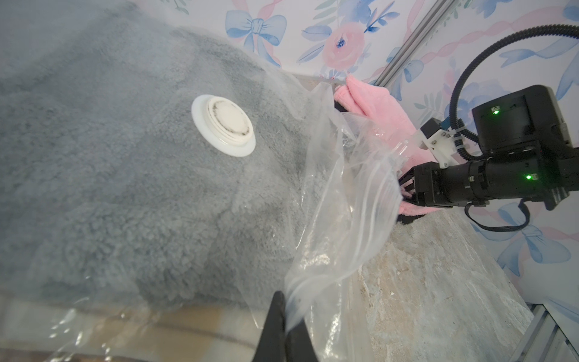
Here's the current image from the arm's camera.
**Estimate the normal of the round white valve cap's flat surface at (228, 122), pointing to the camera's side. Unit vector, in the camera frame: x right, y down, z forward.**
(0.56, -0.46, -0.69)

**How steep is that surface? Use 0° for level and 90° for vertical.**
12 degrees

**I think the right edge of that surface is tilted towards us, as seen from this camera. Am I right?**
no

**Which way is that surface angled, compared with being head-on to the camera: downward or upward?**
up

